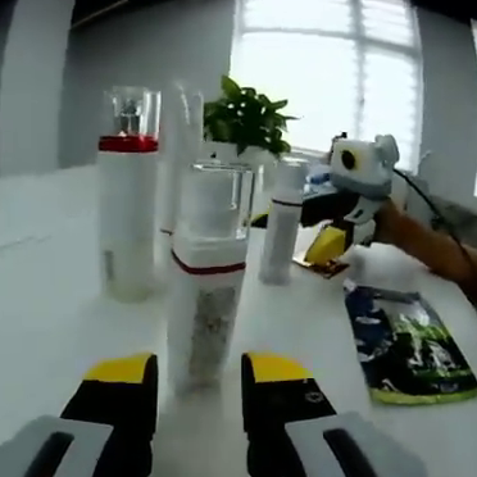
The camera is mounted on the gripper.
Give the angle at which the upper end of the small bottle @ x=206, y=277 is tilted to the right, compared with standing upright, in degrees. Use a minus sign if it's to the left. -2
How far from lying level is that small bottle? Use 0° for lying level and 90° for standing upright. 88 degrees.
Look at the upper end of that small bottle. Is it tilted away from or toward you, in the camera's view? Toward me.
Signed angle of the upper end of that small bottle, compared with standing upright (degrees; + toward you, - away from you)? 0
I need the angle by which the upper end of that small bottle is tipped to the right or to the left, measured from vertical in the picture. 5 degrees to the right.
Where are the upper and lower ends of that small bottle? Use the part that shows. x=214, y=161 and x=195, y=392
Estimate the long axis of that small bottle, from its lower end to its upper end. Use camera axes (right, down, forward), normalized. (0.11, -0.93, -0.35)
